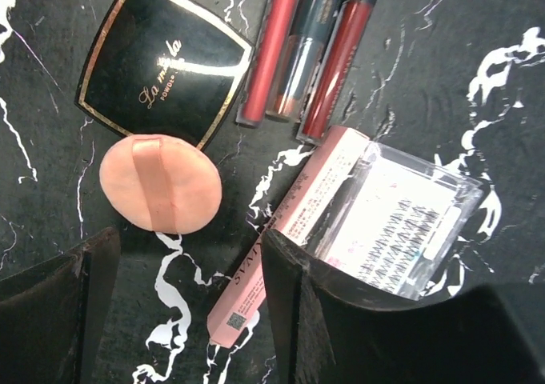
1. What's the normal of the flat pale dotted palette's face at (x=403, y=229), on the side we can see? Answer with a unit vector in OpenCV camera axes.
(0.19, 0.27, -0.94)
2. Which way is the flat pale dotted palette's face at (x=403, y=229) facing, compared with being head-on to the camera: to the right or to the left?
Right.
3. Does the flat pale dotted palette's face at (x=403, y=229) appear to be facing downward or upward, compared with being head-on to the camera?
Down.
